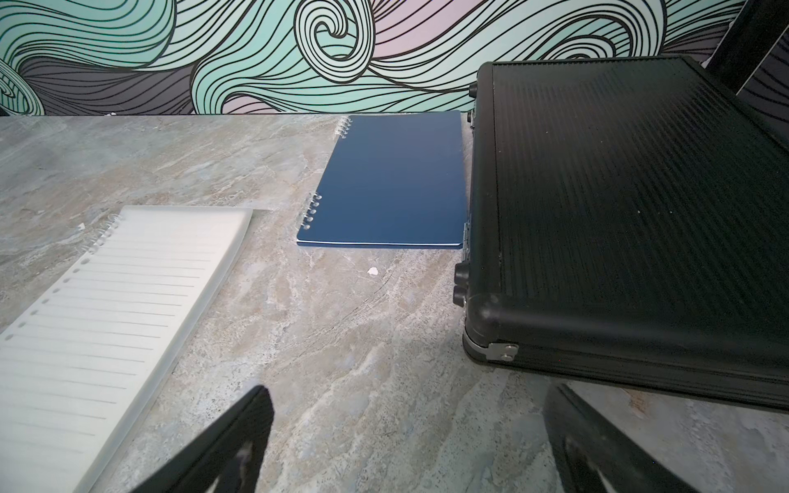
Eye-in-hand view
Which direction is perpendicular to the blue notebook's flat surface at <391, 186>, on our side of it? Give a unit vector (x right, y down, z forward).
[-0.07, -0.66, -0.75]
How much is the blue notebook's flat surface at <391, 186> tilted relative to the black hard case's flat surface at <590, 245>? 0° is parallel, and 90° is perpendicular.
6°
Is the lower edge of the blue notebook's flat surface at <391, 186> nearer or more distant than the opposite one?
nearer
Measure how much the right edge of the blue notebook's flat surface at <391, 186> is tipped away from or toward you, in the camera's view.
toward by 7°
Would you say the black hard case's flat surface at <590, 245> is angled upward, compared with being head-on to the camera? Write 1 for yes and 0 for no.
1
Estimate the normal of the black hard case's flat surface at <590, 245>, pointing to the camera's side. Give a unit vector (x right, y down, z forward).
[-0.12, -0.59, -0.80]
